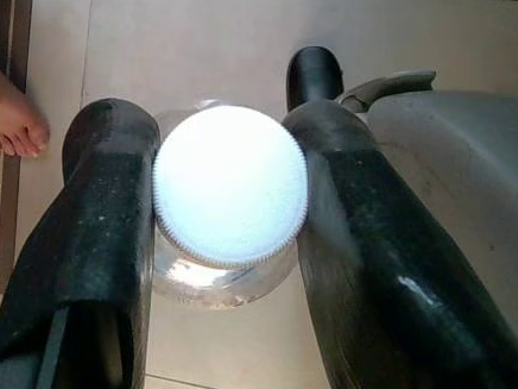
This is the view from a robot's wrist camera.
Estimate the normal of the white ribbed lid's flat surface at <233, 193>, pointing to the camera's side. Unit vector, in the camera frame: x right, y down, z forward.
[0.13, -0.27, -0.96]
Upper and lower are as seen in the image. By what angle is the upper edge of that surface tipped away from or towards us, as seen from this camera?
Away by 16 degrees
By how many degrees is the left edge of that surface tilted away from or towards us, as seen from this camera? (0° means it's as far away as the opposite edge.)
Towards by 5 degrees
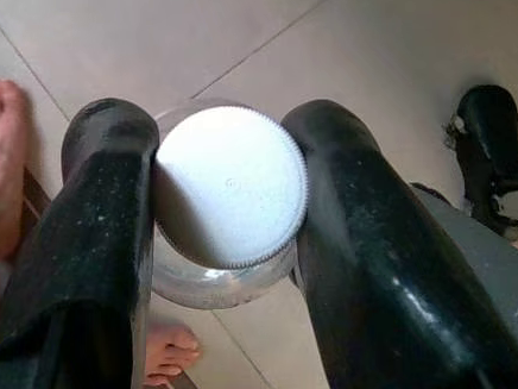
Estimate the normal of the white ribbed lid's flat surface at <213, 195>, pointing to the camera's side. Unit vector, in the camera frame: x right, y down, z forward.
[0.03, -0.16, -0.99]
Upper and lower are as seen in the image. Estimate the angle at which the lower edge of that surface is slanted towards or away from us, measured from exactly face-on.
Towards by 9 degrees
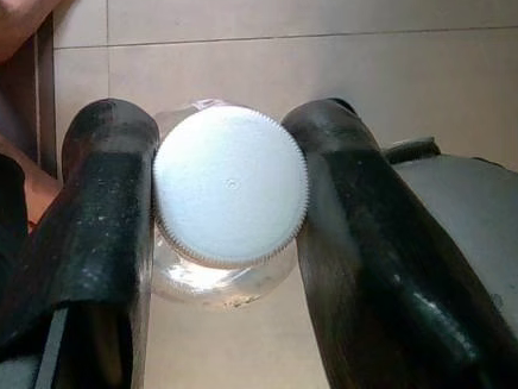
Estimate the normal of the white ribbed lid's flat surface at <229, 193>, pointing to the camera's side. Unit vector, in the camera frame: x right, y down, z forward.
[0.16, -0.13, -0.98]
